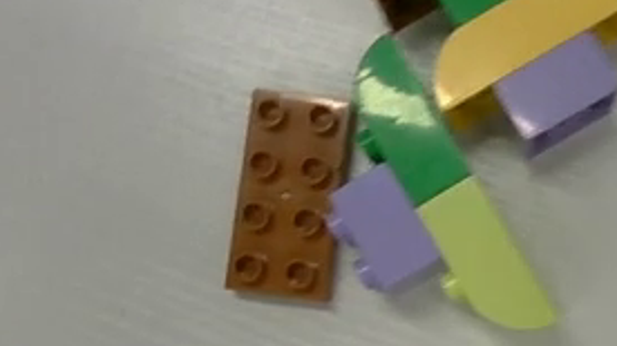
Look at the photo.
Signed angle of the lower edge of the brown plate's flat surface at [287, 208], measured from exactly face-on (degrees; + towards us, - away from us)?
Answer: 7
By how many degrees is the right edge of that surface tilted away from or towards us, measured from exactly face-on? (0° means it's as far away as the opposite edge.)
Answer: towards by 15 deg
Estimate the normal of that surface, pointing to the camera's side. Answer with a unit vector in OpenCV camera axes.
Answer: (-0.23, -0.16, -0.96)
